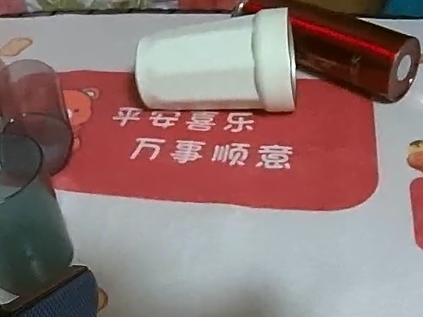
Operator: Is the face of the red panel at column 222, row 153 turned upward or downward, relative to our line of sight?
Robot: Up
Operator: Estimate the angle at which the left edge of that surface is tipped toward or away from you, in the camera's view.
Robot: 7 degrees away
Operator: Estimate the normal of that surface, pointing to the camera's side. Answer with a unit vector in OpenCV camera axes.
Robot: (-0.10, -0.76, -0.64)
